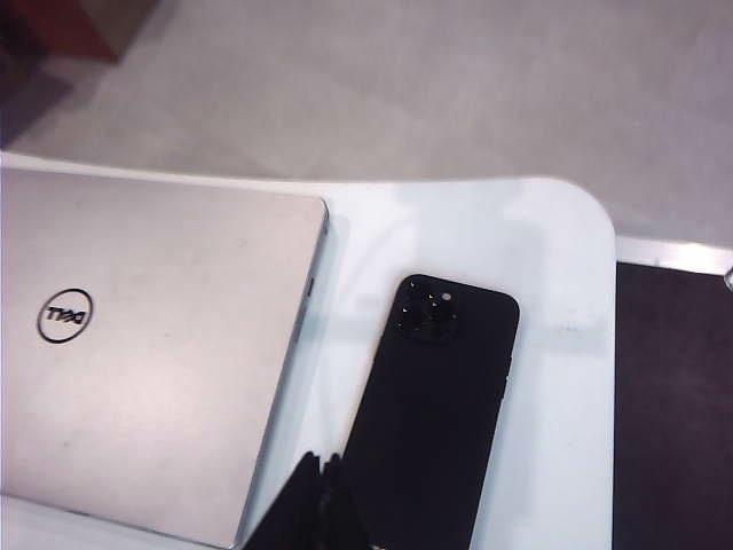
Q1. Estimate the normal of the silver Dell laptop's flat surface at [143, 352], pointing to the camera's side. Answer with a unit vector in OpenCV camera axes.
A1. (-0.14, -0.43, -0.89)

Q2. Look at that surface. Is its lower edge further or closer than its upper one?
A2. Closer.

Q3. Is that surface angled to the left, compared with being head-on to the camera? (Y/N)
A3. Y

